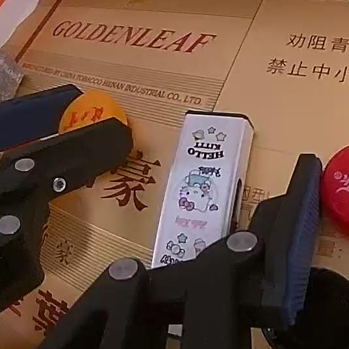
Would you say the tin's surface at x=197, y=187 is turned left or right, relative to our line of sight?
left
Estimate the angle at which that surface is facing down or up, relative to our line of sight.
19° up
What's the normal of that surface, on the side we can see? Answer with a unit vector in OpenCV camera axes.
[-0.48, -0.33, -0.82]
